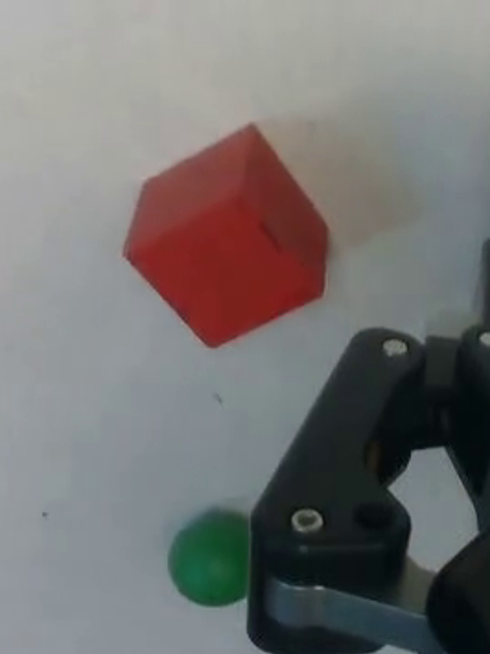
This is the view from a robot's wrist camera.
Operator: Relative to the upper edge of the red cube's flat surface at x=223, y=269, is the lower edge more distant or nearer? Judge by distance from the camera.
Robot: more distant
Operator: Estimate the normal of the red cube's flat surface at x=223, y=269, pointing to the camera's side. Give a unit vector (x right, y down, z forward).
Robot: x=-0.09, y=0.60, z=-0.79
